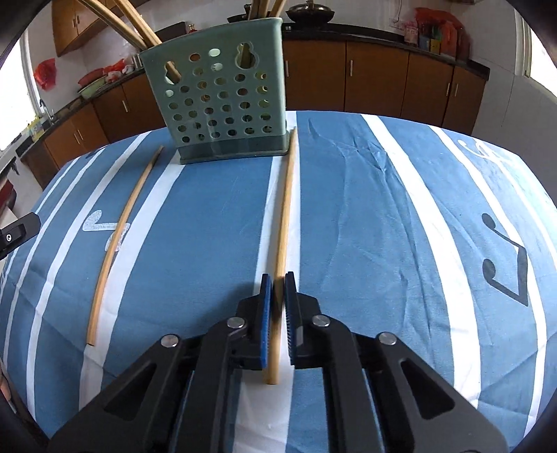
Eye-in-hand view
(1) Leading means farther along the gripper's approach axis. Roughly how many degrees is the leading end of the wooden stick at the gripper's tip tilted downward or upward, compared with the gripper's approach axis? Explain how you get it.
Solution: Ends: upper <293, 128>; lower <269, 384>
Axis, lower to upper (right, down, forward): [0.09, -0.77, 0.63]
Fingers: [0.00, -0.26, 0.97]
Result: upward by 36 degrees
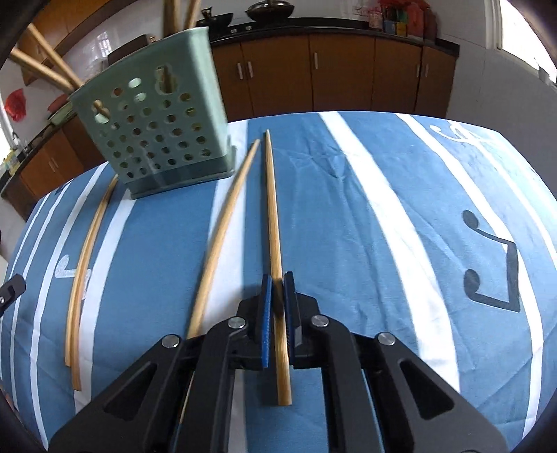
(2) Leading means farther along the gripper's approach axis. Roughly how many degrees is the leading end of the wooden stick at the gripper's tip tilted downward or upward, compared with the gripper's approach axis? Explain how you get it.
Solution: Ends: upper <268, 129>; lower <285, 405>
Axis, lower to upper (right, down, forward): [-0.06, -0.78, 0.62]
Fingers: [0.00, -0.26, 0.97]
Result: upward by 37 degrees
